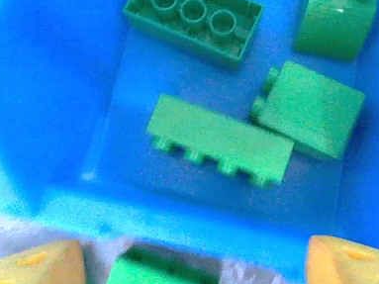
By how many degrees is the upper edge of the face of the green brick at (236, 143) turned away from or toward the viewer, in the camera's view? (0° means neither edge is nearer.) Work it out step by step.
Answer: Normal (right, down, forward): [-0.15, -0.07, -0.99]
Result: 4° away
